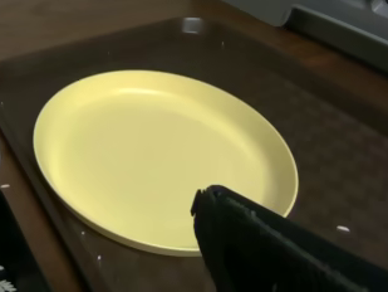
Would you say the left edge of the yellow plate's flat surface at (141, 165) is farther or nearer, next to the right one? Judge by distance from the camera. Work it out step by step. Normal (right, down, forward): [0.22, -0.72, -0.66]
Result: Nearer
